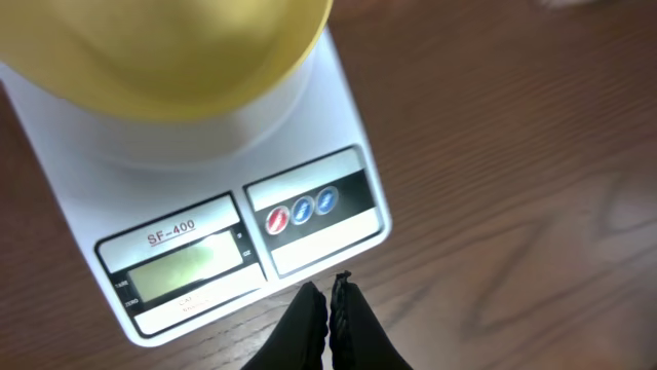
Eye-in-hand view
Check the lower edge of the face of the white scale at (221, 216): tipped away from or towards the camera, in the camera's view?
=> Away from the camera
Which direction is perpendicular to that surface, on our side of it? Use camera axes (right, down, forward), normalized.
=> [0.30, 0.10, -0.95]
